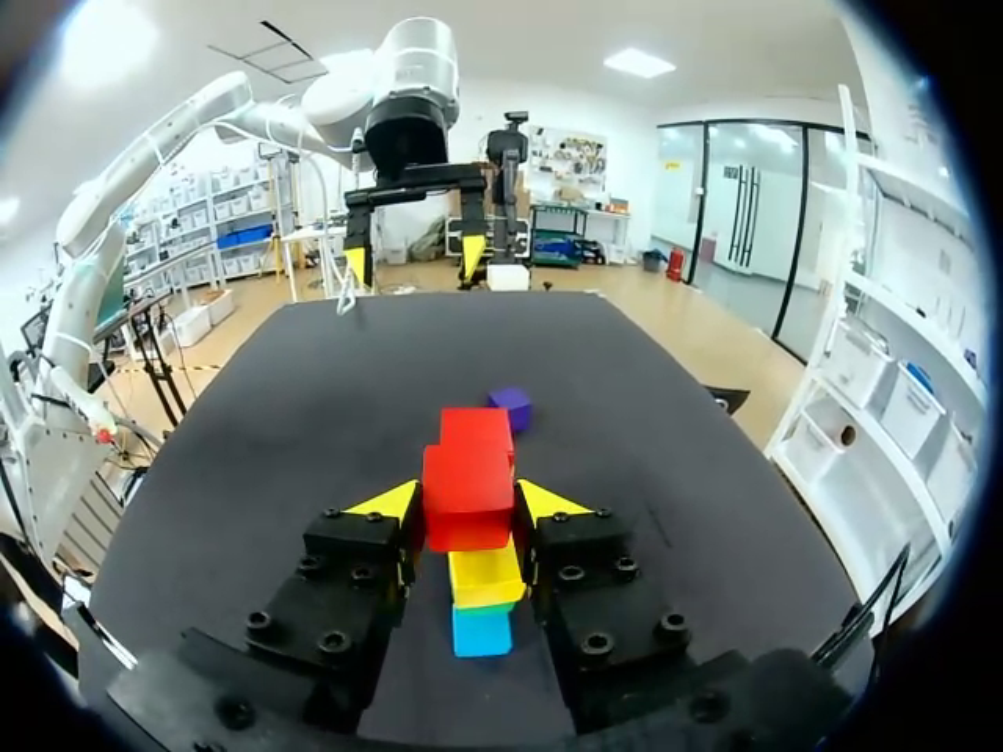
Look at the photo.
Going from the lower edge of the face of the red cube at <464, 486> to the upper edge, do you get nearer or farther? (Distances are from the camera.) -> Farther.
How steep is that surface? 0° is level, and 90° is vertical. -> 5 degrees.
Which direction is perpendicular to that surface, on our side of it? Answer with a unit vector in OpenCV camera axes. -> x=-0.01, y=-0.87, z=-0.49
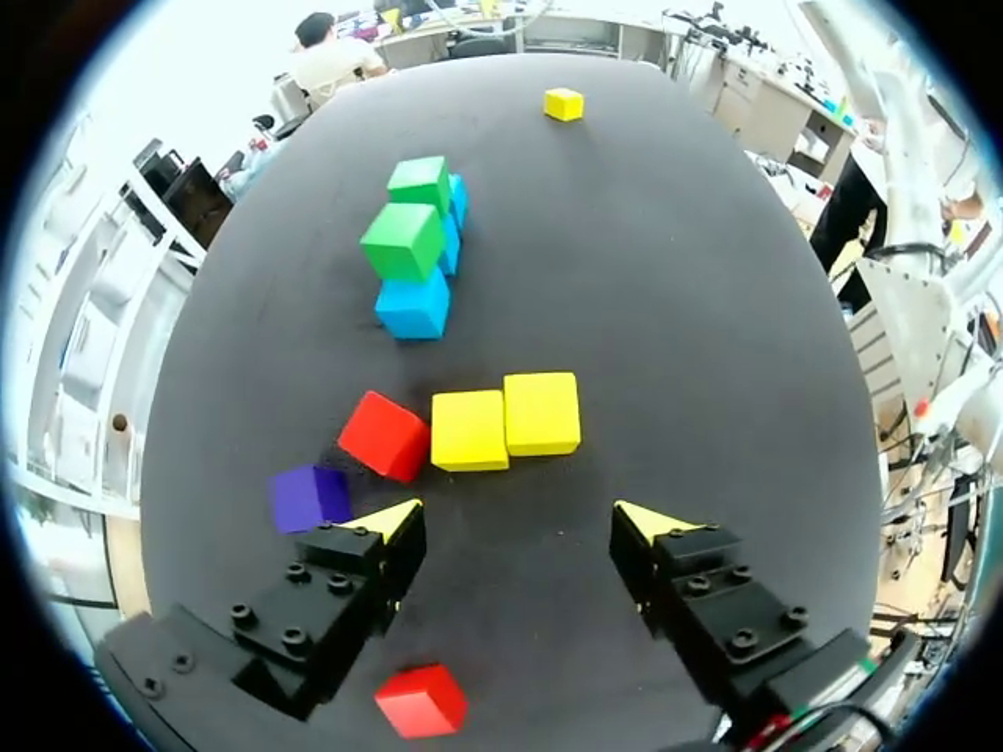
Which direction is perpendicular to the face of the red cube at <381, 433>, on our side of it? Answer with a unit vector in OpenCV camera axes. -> x=-0.06, y=-0.39, z=-0.92
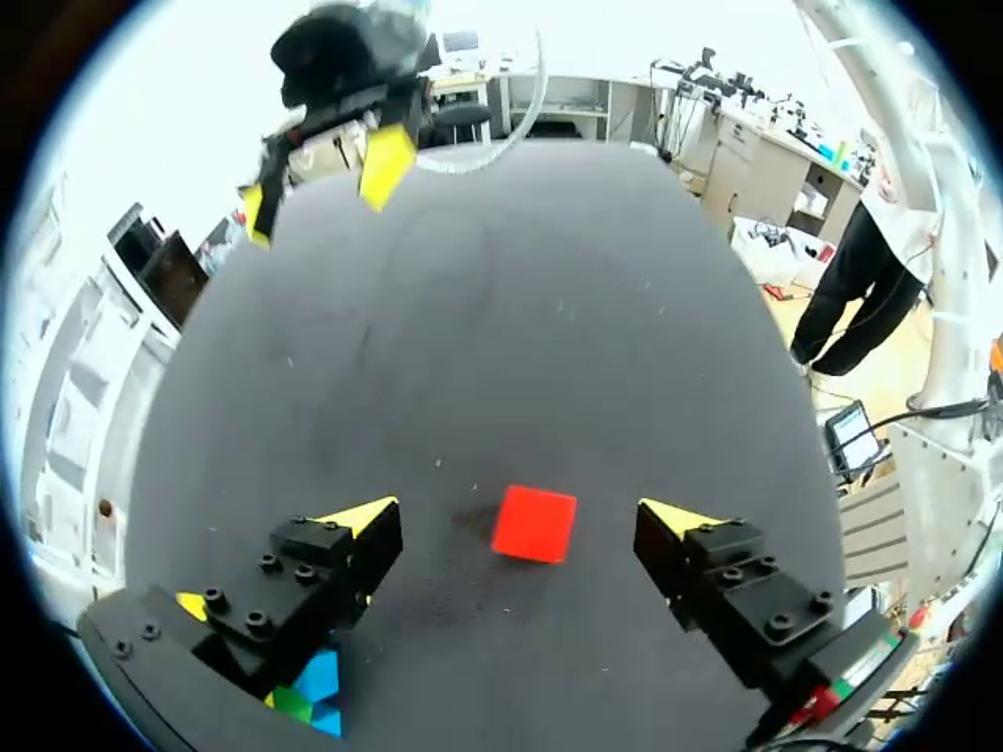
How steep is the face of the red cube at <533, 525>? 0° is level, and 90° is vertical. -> 2 degrees.
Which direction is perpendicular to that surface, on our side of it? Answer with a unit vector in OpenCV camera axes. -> x=-0.06, y=-0.53, z=-0.85
